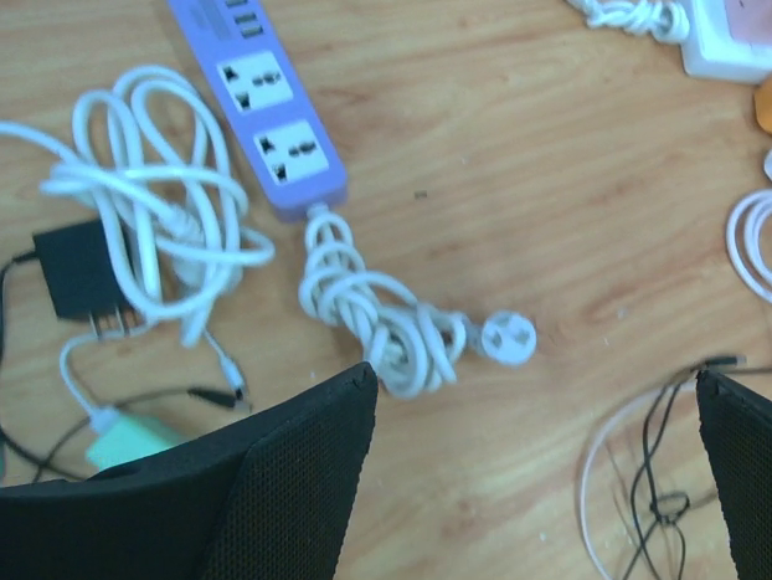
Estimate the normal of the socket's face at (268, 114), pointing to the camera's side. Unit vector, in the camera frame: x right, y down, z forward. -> [0.01, -0.19, -0.98]
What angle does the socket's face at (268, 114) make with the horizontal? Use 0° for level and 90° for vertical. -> 3 degrees
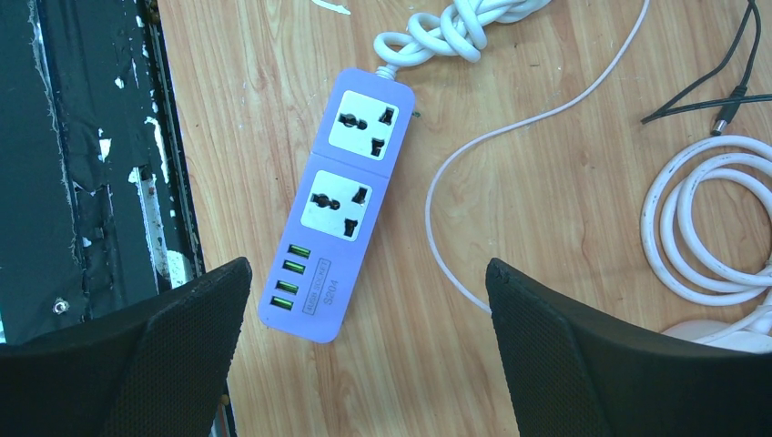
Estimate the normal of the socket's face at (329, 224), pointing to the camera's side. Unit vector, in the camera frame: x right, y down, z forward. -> [0.06, -0.02, -1.00]
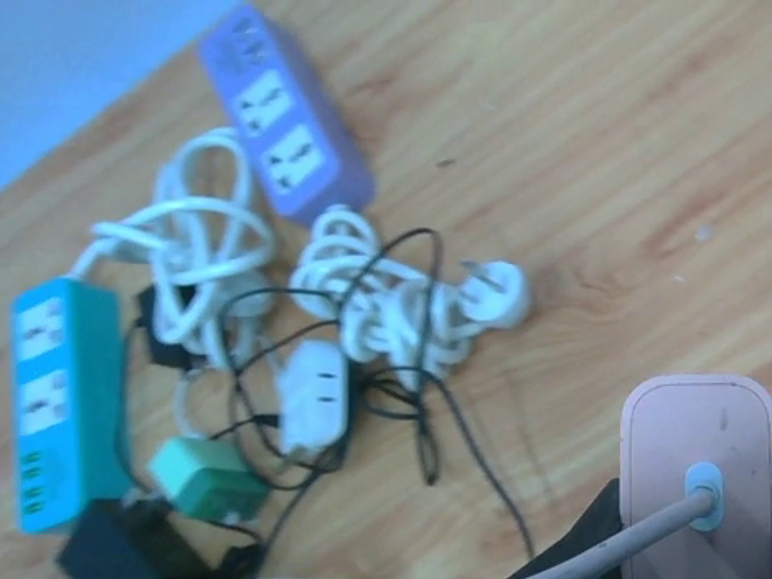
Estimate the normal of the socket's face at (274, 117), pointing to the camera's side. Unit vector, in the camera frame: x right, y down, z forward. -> [-0.62, -0.30, -0.73]
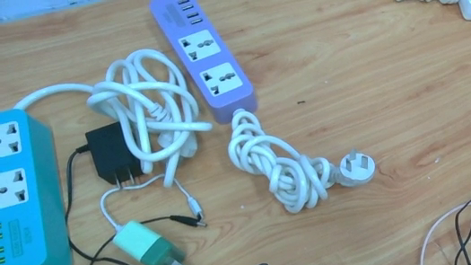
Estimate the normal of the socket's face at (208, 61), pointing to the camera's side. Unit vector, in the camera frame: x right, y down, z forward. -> [-0.20, -0.51, -0.84]
